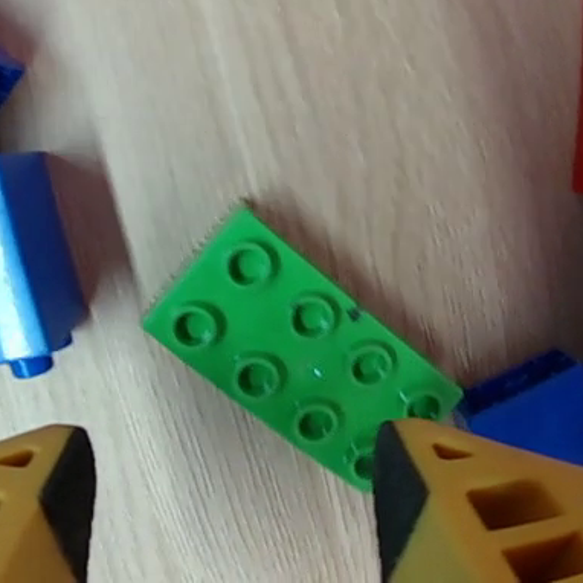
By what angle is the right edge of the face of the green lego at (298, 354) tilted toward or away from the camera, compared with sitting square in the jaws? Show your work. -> Normal (right, down, forward): (0.08, 0.24, -0.97)
Line between the fingertips: (0.99, -0.02, 0.10)
Result: 1° toward the camera
